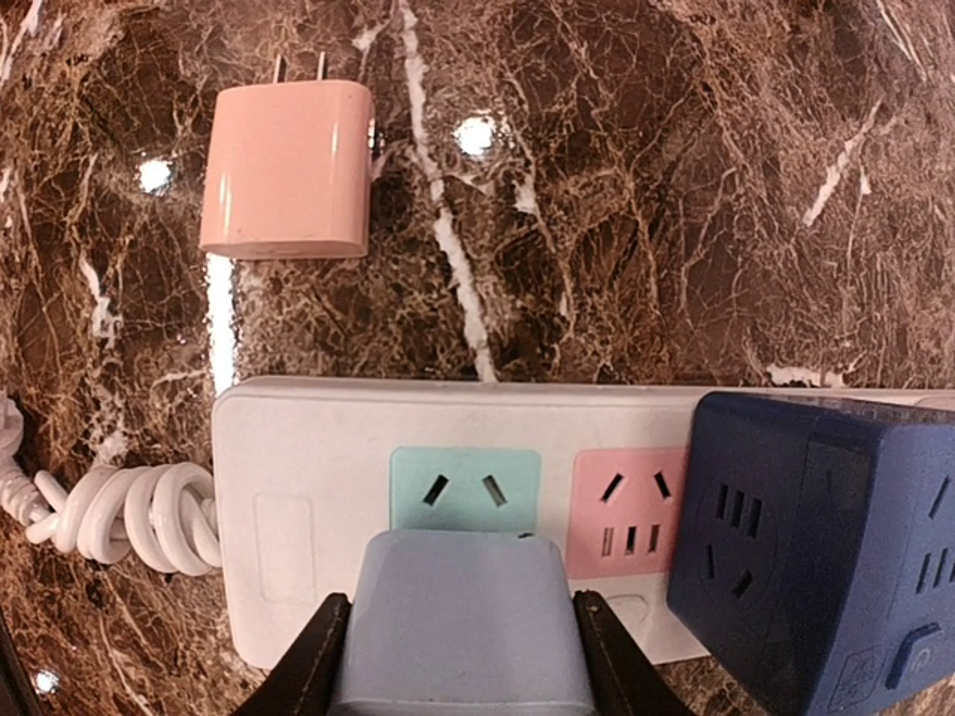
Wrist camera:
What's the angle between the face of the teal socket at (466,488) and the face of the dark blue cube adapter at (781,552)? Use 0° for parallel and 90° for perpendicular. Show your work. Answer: Normal (right, down, forward): (0.10, 0.05, -0.99)
Other normal: (-0.99, -0.06, -0.12)
Result: 89 degrees
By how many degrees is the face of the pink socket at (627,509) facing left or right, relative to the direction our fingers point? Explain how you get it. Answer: Normal (right, down, forward): (0.11, 0.07, -0.99)
Fingers: (-0.02, -0.43, 0.90)
Result: right by 5 degrees
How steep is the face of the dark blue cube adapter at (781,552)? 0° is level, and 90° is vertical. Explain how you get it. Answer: Normal (right, down, forward): (-0.99, -0.06, -0.12)
Up: (0.09, 0.05, -0.99)
Result: 88 degrees
